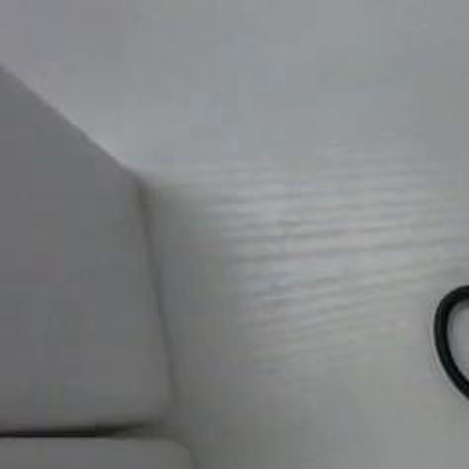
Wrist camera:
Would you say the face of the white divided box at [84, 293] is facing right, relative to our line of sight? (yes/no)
yes
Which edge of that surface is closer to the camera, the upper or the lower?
the lower edge
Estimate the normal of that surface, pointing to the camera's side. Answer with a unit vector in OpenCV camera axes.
[0.97, -0.15, -0.21]
